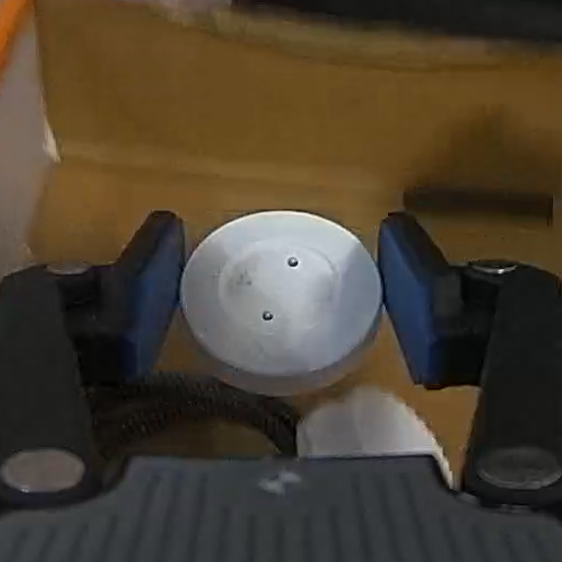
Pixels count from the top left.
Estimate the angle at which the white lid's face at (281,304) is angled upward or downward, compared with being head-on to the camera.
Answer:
15 deg up
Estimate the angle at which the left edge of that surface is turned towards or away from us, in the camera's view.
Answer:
6 deg away
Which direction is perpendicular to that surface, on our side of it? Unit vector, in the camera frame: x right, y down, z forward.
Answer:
x=-0.10, y=-0.29, z=-0.95
